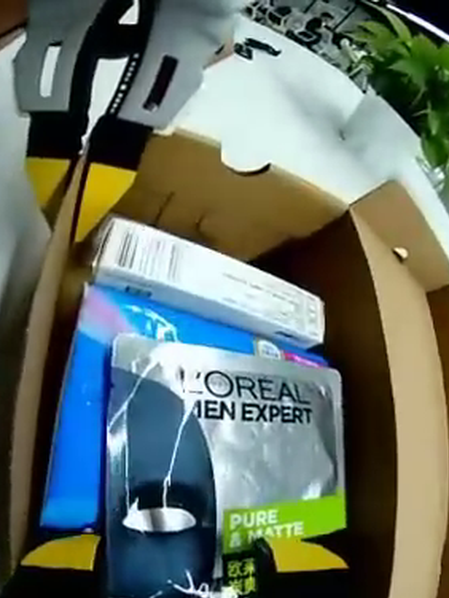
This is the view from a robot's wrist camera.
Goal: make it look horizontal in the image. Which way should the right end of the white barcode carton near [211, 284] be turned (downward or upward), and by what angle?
turn it 19° up

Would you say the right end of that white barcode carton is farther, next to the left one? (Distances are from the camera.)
yep

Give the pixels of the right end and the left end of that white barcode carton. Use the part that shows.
[326, 330] and [93, 248]

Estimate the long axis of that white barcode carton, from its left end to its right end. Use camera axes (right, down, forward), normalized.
[0.87, 0.30, 0.38]

